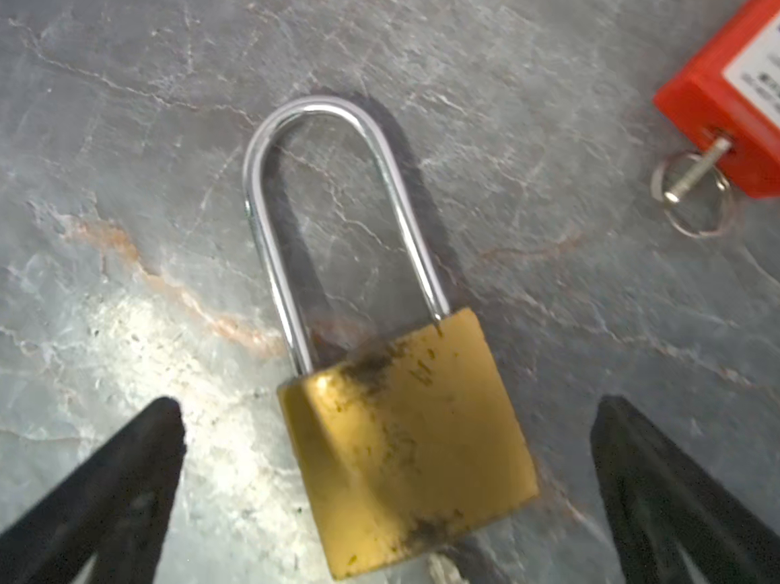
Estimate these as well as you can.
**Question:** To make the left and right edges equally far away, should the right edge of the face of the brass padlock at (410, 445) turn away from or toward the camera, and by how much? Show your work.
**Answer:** Normal (right, down, forward): x=-0.06, y=0.12, z=-0.99
Result: turn it away from the camera by 1°

